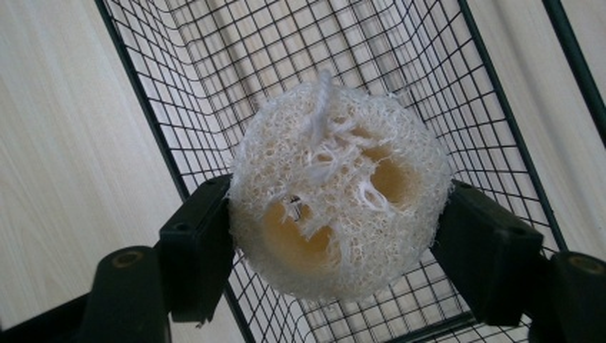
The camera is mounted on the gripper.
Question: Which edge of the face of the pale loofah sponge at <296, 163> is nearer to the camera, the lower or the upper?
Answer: Upper

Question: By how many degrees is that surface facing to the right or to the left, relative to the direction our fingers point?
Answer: Left by 1°

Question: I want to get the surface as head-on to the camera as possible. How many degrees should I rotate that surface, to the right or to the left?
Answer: Turn it right by 1°

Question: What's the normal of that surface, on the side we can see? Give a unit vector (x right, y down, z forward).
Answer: (0.00, 0.25, -0.97)

